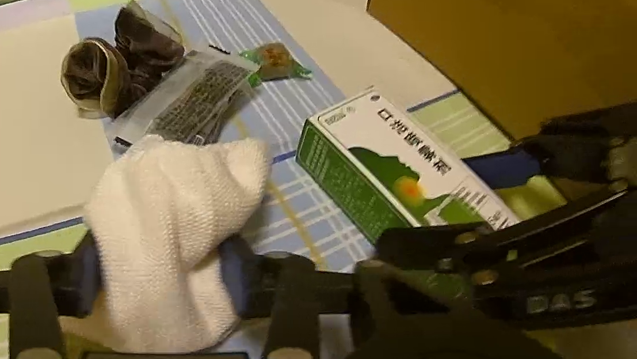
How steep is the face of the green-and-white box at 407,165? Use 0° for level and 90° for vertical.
3 degrees.
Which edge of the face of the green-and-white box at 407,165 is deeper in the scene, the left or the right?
The right edge.
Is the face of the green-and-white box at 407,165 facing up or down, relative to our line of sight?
Up.
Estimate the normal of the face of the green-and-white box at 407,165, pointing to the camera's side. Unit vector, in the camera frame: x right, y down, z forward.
x=0.22, y=-0.60, z=-0.76
